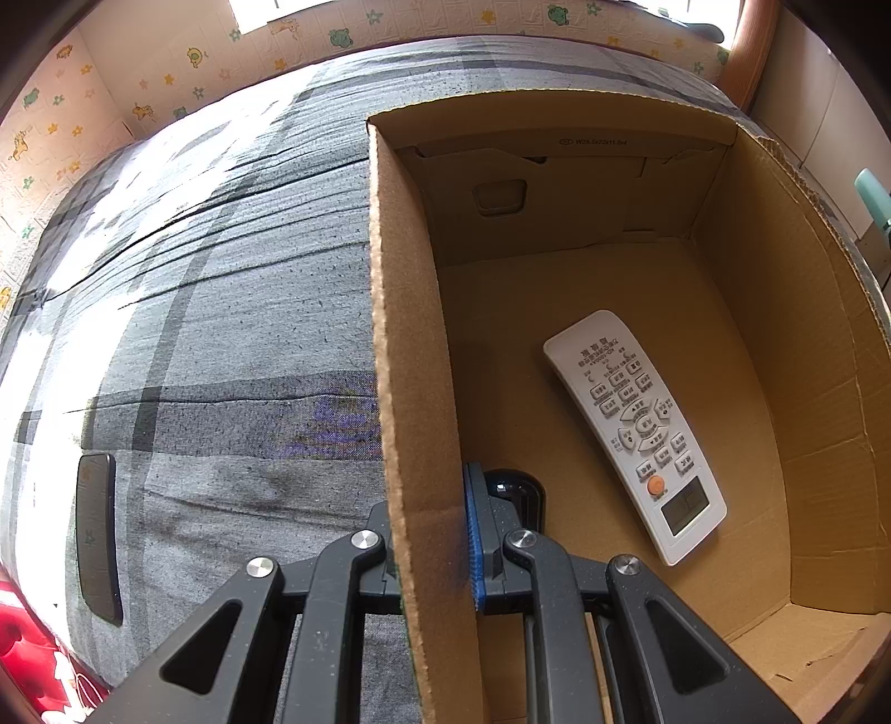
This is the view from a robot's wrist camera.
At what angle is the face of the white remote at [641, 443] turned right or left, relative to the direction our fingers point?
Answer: Left by 8 degrees
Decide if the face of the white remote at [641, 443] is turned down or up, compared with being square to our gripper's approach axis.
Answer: Up
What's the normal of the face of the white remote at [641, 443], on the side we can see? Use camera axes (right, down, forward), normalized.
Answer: [-0.08, -0.31, -0.95]
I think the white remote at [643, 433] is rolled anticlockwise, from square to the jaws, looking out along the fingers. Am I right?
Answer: Yep
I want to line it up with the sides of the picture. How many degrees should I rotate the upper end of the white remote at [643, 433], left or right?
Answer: Turn it right by 29 degrees
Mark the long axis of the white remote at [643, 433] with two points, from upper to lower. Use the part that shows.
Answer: [573, 322] and [699, 551]
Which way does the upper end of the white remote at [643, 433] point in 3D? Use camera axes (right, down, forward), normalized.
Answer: [-0.49, -0.82, 0.31]
